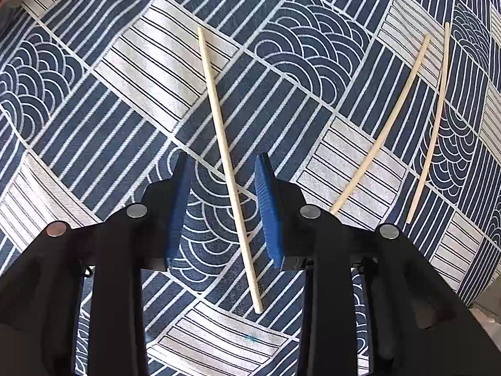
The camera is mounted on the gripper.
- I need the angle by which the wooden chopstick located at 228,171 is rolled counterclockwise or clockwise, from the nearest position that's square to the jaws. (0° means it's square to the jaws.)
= counterclockwise by 14 degrees
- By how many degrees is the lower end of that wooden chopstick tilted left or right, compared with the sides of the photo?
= right by 12 degrees
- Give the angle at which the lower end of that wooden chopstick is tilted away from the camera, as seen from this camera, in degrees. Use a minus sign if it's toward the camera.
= 2
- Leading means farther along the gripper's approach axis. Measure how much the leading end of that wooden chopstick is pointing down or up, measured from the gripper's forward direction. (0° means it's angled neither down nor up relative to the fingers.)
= up by 59 degrees
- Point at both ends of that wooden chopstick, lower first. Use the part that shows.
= 259,313 and 199,26
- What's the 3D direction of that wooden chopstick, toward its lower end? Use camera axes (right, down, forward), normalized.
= (0.21, 0.97, 0.10)
